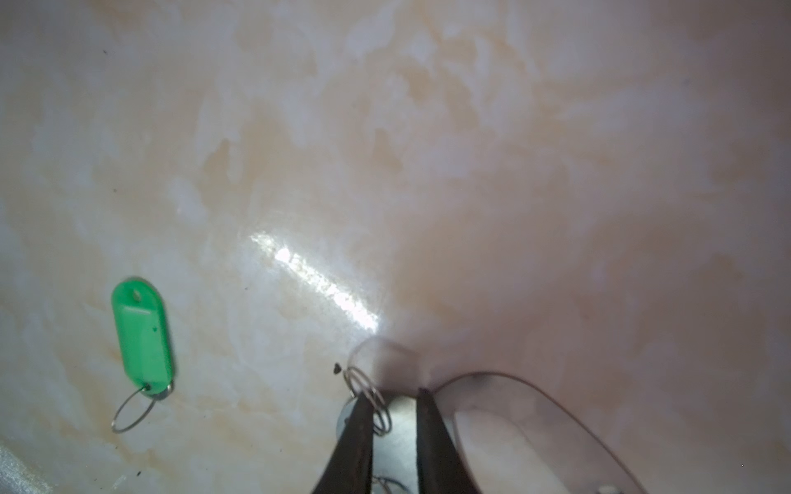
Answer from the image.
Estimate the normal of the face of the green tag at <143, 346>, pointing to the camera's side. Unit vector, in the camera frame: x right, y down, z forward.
(-0.14, 0.23, -0.96)
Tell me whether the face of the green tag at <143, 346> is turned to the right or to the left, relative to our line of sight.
Left
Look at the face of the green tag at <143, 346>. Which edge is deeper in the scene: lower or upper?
Lower
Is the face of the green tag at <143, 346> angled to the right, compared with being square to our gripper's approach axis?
No
